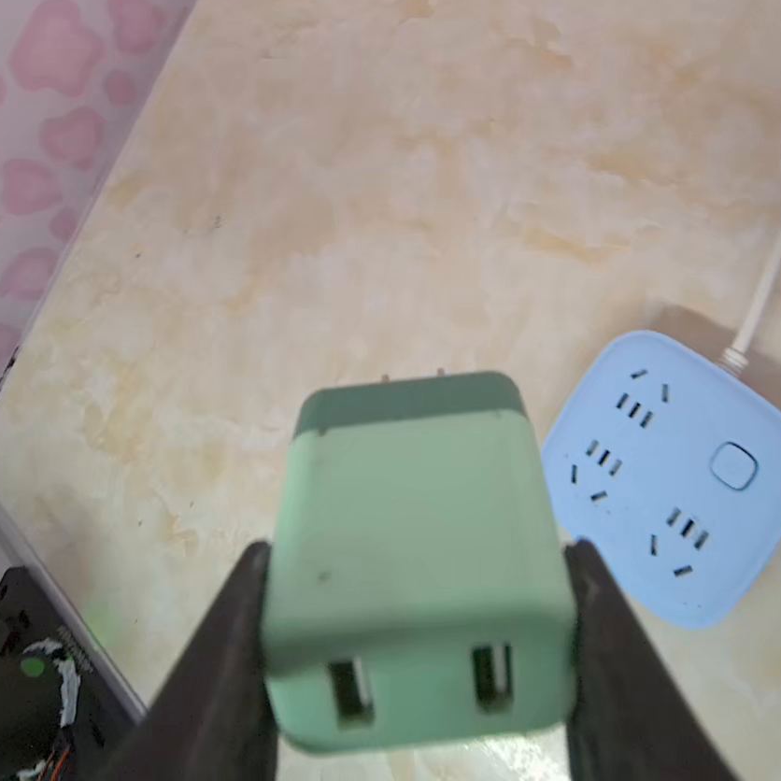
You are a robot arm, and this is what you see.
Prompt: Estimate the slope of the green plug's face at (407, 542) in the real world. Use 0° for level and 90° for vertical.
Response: 45 deg

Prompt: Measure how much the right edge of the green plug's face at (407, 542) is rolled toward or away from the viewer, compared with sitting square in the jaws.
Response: 4 deg toward the viewer

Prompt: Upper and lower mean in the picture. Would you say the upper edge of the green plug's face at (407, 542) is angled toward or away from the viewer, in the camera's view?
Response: away from the viewer

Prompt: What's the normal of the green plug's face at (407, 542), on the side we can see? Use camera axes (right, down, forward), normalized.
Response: [-0.10, -0.74, -0.67]

